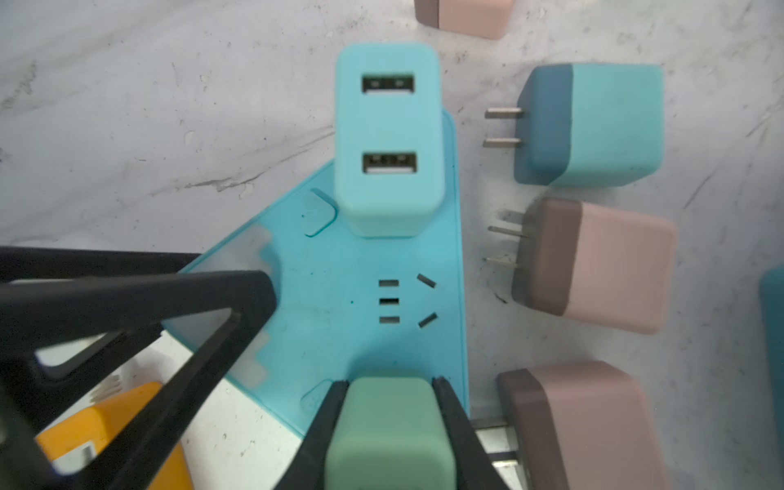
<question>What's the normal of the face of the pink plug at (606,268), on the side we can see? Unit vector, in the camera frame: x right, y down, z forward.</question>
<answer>(-0.13, -0.06, -0.99)</answer>
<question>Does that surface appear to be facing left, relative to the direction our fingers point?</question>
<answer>Yes</answer>
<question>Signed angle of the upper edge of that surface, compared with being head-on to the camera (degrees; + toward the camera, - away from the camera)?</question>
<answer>0</answer>
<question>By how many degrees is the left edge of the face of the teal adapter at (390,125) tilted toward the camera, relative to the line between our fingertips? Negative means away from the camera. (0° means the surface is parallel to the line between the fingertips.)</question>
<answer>-2</answer>
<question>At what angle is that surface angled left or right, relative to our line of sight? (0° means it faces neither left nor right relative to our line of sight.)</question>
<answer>Left by 1 degree</answer>
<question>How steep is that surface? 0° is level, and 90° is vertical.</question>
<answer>10 degrees</answer>
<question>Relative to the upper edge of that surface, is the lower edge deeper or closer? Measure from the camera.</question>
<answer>Closer</answer>
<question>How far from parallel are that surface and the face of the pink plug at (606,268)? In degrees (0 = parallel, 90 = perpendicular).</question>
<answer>7 degrees</answer>
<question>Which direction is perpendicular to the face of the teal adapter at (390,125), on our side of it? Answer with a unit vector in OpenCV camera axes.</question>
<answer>(-0.01, -0.09, -1.00)</answer>
